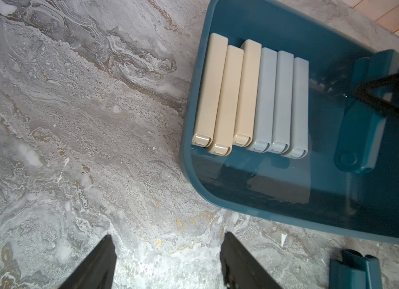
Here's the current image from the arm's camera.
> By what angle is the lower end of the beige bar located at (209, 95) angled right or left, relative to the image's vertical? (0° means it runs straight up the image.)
left by 9°
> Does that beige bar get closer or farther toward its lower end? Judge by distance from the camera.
closer
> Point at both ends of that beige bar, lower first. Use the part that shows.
(201, 146) and (218, 33)
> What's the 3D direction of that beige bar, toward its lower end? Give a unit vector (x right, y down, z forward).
x=-0.16, y=0.97, z=-0.19
